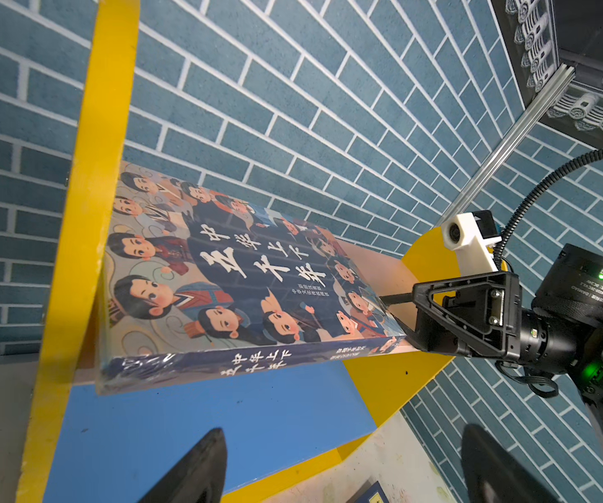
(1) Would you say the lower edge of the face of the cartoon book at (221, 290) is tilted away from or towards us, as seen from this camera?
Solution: towards
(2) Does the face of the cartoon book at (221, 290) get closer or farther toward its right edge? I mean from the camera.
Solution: farther
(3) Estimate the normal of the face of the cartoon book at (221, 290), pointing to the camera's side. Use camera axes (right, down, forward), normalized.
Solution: x=0.48, y=-0.76, z=-0.43
